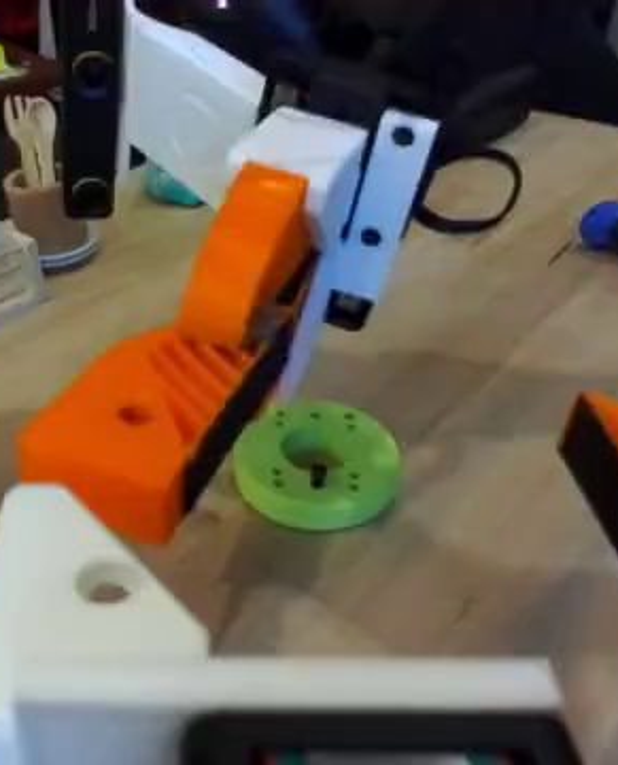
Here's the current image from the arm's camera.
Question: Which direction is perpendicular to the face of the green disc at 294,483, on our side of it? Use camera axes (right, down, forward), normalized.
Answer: [0.07, -0.79, -0.61]

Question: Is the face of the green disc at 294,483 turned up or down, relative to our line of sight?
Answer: up

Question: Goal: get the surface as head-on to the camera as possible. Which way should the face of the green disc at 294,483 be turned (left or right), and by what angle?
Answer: turn it left by 5°

